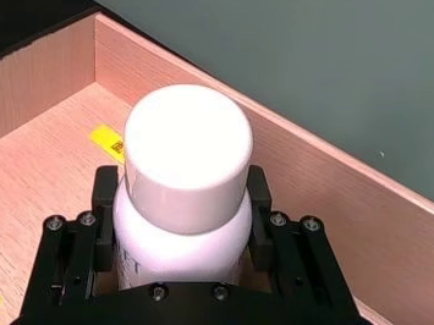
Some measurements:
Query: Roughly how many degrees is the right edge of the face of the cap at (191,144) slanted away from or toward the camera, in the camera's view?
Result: 1° away
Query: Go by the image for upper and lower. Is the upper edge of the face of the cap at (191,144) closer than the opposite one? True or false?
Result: false
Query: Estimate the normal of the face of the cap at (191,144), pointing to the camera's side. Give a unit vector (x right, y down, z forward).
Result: (0.05, -0.59, -0.81)
